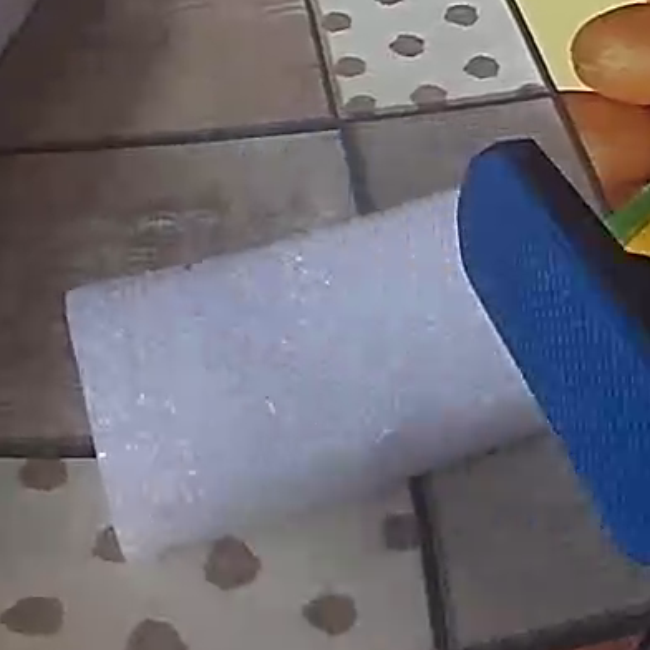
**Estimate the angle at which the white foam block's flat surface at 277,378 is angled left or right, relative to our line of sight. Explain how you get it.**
Normal (right, down, forward): (0.06, -0.56, -0.83)
Result: 2° right

